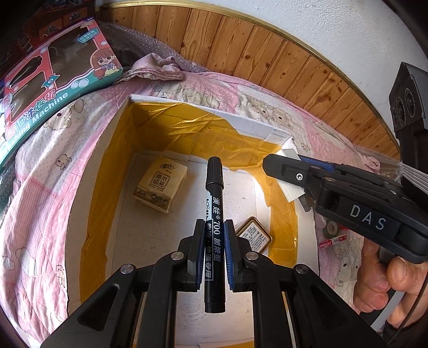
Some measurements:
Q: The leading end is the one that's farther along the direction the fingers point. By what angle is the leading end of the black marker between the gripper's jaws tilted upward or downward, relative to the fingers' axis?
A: 36 deg upward
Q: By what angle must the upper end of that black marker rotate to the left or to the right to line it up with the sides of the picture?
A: 0 deg
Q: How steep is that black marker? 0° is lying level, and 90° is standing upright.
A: 11 deg
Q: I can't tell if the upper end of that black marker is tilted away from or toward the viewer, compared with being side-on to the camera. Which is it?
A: away from the viewer
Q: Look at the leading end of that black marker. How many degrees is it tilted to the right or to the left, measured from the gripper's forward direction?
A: 0 deg
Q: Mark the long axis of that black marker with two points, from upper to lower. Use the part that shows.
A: column 214, row 156 and column 214, row 313
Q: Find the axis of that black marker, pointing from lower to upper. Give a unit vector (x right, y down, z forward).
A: x=0.00, y=-0.75, z=0.66
